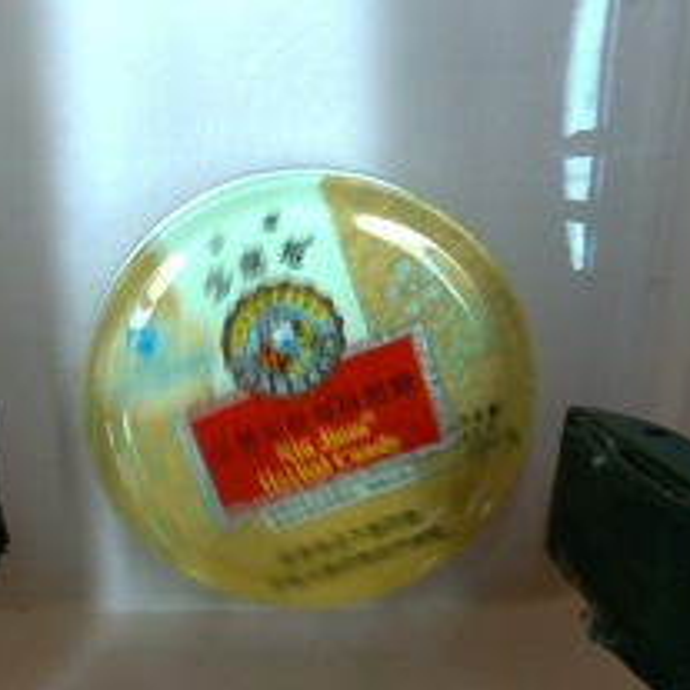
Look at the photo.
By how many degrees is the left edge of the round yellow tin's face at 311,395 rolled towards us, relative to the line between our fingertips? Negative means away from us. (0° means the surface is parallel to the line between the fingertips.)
-2
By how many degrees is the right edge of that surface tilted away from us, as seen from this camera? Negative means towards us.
6
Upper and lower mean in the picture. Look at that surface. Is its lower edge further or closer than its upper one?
further
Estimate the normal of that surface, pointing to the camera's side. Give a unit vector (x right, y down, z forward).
x=0.14, y=0.16, z=-0.98
